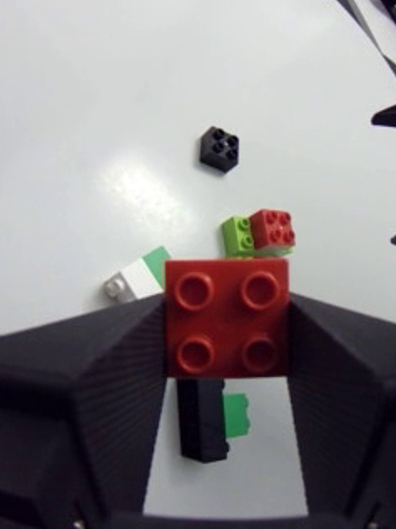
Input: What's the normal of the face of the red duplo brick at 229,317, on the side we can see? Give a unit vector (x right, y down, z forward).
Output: [-0.08, -0.03, -1.00]
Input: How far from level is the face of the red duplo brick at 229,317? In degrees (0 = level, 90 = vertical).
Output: 38°
